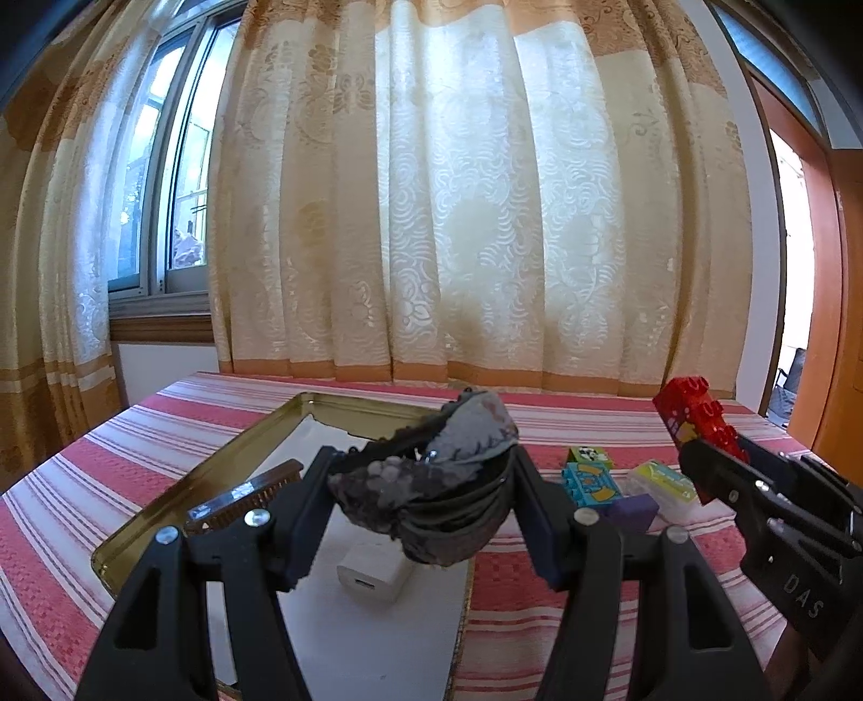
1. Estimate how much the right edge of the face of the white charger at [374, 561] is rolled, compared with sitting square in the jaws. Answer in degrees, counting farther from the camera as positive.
2
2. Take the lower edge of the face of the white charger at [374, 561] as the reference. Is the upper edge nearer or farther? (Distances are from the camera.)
farther
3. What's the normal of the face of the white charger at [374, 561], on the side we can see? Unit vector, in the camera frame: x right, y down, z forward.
(0.06, -0.98, -0.19)
